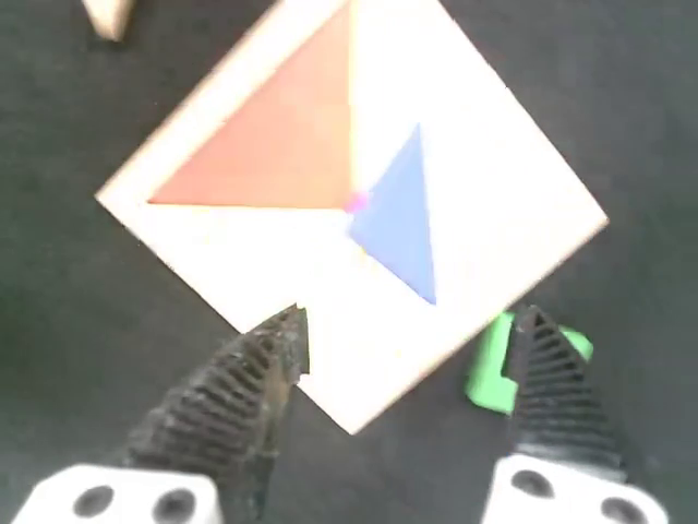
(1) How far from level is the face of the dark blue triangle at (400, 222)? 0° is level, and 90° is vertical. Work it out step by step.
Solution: Normal (right, down, forward): x=0.10, y=0.24, z=-0.97
Up: x=0.10, y=0.24, z=-0.96
Result: 1 deg
